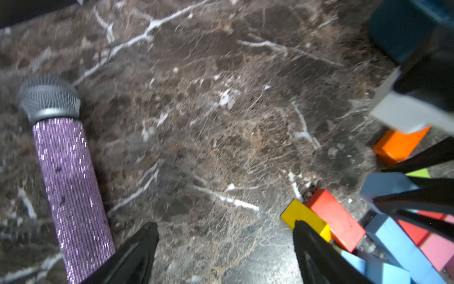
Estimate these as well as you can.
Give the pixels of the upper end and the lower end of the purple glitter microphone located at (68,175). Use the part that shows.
(45,74) and (92,275)
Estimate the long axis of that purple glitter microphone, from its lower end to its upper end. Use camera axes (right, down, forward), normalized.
(-0.41, -0.90, 0.14)
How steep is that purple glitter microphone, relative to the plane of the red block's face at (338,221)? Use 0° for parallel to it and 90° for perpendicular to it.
2 degrees.
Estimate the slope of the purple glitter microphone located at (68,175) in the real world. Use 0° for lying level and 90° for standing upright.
2 degrees.
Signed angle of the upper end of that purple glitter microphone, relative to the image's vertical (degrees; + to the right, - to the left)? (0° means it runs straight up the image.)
-13
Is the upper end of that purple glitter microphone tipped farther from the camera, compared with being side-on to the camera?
Yes.
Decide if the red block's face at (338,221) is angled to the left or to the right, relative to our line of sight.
To the right.
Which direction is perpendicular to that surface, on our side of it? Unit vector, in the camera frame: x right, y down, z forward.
(0.07, -0.22, -0.97)
